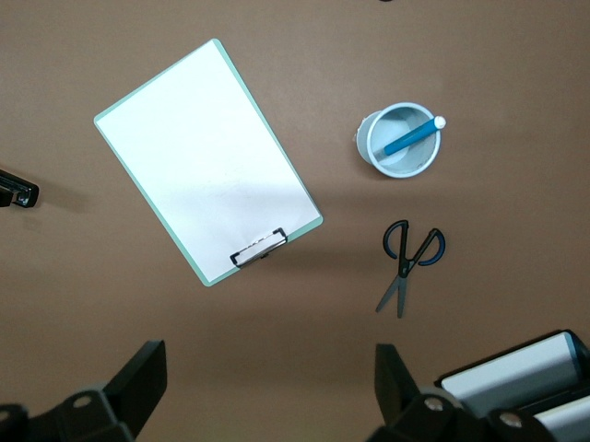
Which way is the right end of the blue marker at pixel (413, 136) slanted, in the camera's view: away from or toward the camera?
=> toward
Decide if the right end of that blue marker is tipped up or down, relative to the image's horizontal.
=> up
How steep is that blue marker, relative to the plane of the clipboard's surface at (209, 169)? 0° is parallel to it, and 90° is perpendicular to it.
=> 54°
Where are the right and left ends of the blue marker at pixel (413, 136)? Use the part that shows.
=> (444, 119) and (384, 152)
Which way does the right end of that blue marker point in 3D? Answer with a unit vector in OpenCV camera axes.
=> (0.43, -0.19, -0.88)
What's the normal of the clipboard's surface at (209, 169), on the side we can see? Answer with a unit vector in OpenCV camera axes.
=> (-0.02, 0.21, -0.98)
